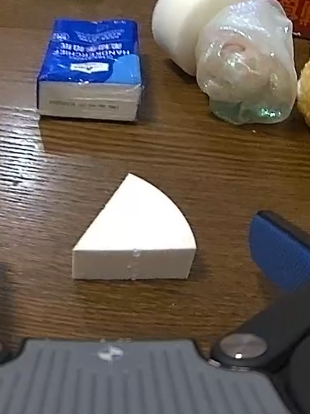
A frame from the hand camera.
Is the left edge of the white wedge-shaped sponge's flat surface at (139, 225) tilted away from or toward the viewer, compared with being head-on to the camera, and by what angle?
Toward by 5°
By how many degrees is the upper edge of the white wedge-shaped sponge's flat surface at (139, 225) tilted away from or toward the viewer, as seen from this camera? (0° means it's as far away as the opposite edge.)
Away by 38°
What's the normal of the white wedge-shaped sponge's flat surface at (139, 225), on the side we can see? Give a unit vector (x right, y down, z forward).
x=0.10, y=-0.65, z=-0.76
